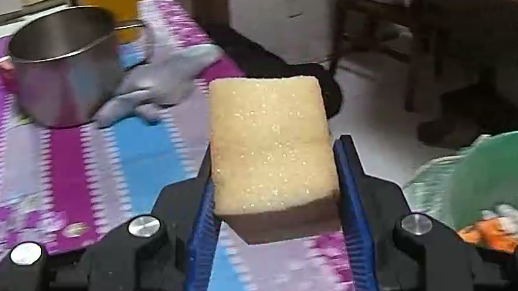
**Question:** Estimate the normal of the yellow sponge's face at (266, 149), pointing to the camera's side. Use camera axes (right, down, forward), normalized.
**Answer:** (0.00, -0.43, -0.91)

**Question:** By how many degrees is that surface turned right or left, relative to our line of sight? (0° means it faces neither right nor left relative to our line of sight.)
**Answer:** right by 1°

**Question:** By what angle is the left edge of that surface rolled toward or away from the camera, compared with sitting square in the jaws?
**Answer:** toward the camera by 2°

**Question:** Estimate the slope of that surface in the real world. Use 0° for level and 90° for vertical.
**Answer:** 21°

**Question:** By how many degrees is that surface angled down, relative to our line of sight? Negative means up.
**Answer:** -25

